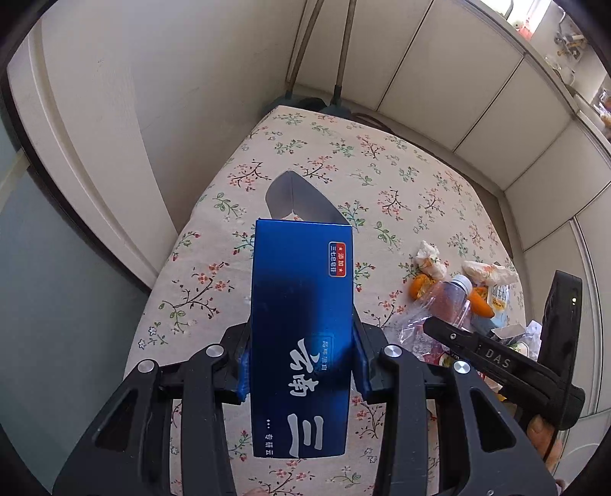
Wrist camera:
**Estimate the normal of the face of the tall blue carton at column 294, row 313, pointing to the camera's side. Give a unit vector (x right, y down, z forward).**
[0.08, -0.19, -0.98]

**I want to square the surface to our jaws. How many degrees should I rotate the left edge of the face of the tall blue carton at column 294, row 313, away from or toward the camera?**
Turn it away from the camera by 4°.

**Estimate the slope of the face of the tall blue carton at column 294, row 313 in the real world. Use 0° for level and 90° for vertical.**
18°.

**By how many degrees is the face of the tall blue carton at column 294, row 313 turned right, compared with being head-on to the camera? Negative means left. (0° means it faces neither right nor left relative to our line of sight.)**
2

